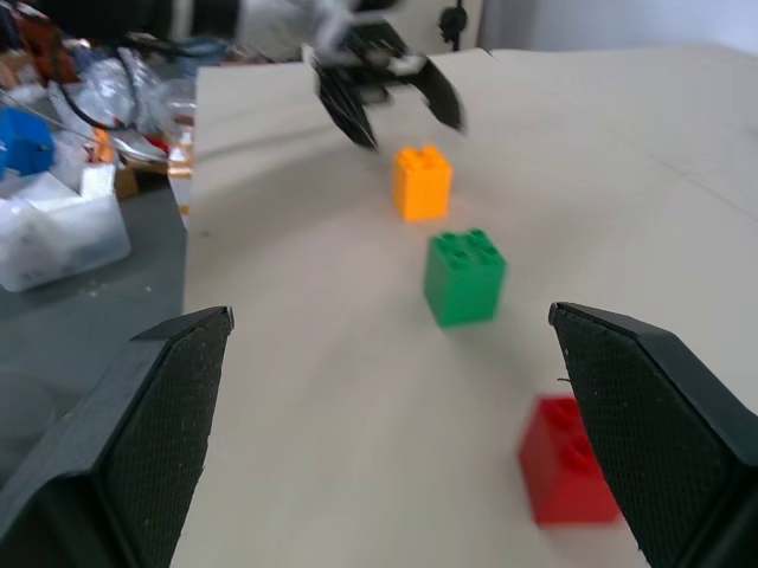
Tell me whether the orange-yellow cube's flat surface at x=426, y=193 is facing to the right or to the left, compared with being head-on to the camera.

to the right

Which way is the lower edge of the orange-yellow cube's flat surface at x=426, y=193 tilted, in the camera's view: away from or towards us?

away from us

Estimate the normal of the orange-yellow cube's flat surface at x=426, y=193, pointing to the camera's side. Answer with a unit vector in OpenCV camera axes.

x=0.24, y=0.64, z=-0.73

